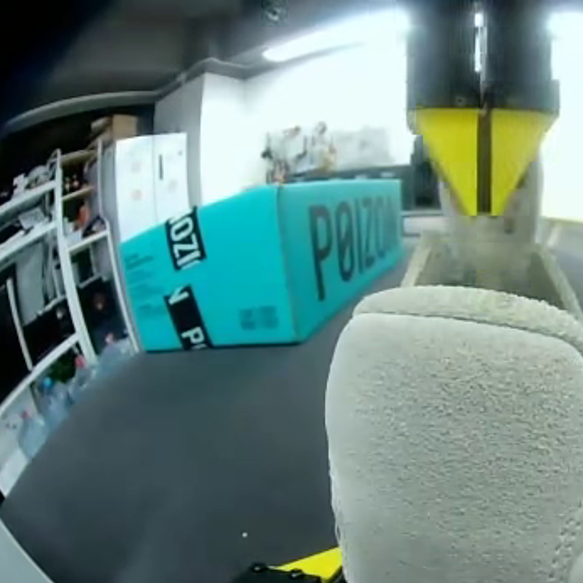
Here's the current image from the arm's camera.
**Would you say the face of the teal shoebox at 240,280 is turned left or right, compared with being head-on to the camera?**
left

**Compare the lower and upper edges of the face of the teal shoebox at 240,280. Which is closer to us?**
the upper edge

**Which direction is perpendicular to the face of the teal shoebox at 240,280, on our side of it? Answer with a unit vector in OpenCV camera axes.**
(-0.48, 0.31, -0.82)

